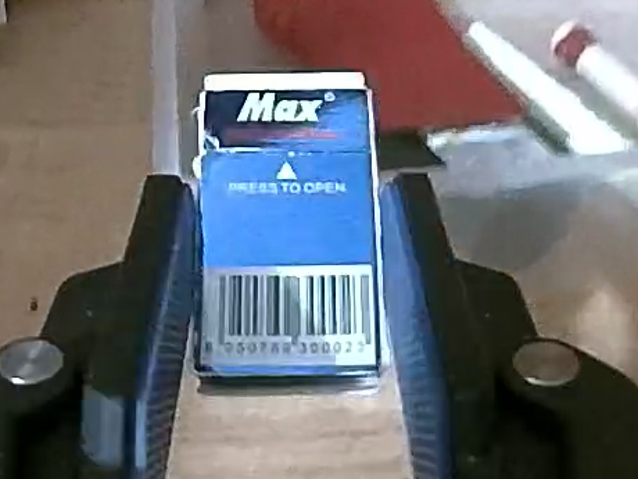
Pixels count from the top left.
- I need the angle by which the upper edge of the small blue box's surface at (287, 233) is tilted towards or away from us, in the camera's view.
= 20 degrees away from us
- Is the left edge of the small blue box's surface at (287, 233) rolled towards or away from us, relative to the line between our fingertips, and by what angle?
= 1 degree away from us
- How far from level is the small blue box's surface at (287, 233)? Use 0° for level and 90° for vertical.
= 15 degrees
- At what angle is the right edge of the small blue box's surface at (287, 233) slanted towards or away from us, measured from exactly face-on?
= 0 degrees
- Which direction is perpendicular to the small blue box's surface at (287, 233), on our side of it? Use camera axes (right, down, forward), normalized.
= (0.04, -0.33, -0.94)
